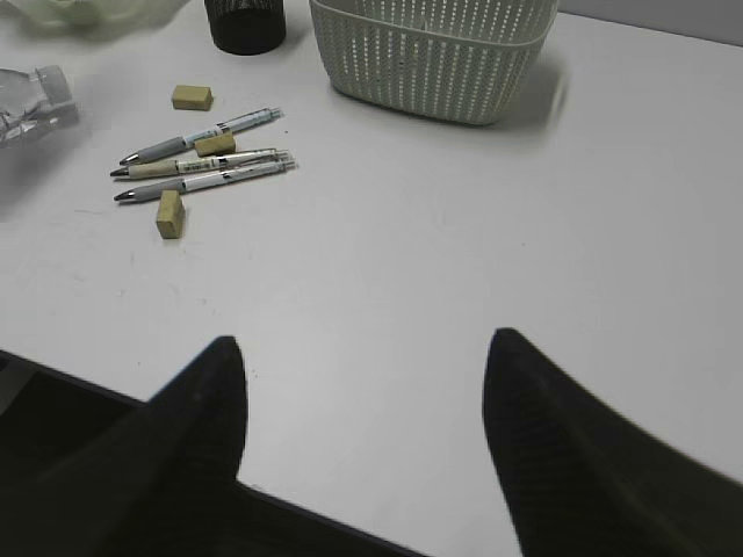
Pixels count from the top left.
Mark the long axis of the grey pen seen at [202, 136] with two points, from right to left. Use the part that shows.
[280, 109] and [120, 164]
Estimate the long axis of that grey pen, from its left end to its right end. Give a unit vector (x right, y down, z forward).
[0.85, -0.42, 0.32]
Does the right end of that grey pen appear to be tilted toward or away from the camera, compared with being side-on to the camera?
Away
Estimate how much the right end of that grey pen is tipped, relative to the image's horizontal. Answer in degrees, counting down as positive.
-19
